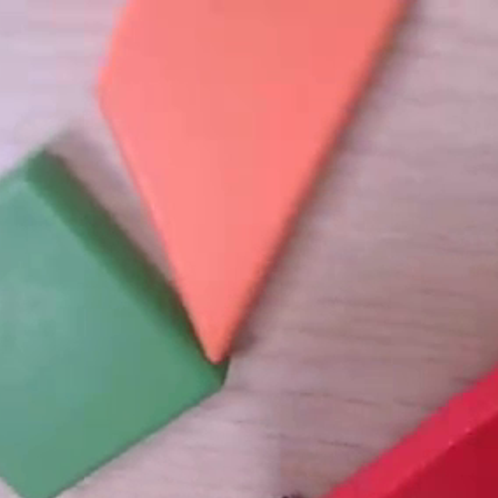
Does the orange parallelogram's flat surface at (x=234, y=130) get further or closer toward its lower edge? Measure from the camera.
further

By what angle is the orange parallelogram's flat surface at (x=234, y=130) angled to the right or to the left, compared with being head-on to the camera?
10 degrees left

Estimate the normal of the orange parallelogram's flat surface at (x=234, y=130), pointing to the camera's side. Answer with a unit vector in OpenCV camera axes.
x=-0.16, y=0.29, z=-0.94

